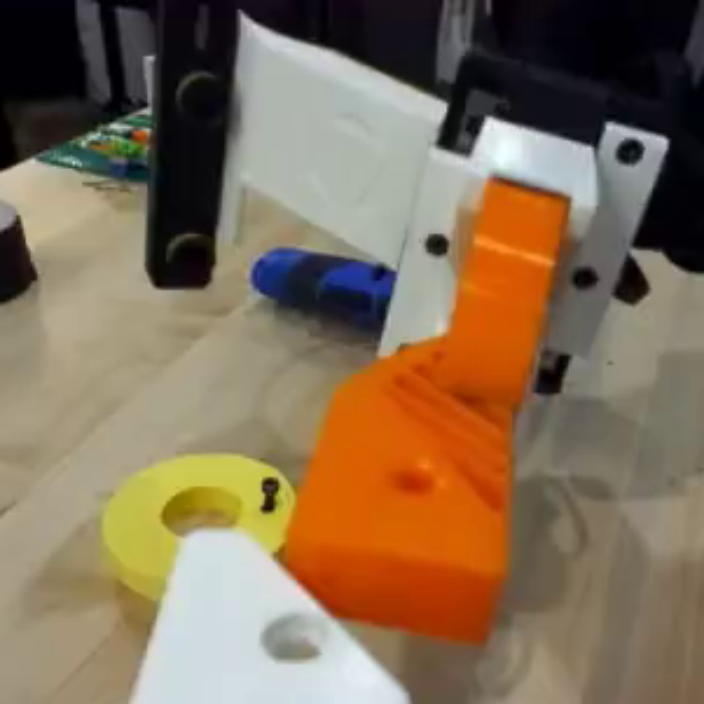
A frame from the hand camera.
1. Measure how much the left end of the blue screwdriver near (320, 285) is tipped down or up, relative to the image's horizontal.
Up by 15°
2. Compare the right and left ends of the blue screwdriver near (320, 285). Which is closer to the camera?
The right end
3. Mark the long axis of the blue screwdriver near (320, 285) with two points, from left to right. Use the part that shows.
(251, 266) and (388, 303)
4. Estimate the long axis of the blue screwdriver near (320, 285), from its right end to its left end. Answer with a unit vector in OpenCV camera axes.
x=-0.87, y=-0.25, z=0.42
